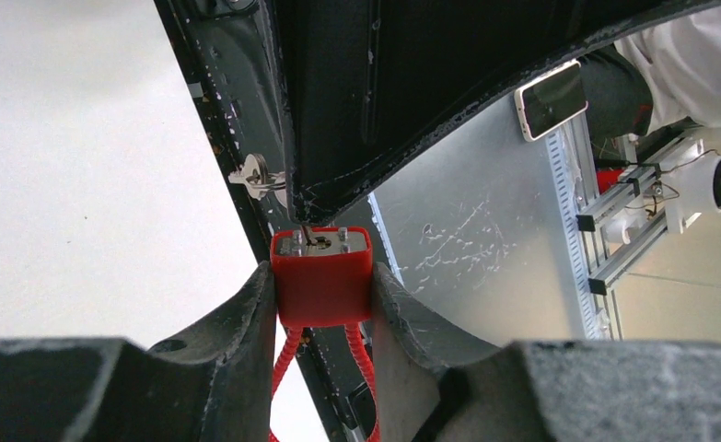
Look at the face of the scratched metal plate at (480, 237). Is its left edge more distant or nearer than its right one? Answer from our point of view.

nearer

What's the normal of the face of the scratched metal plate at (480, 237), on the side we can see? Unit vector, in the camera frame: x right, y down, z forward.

x=0.56, y=0.05, z=-0.83

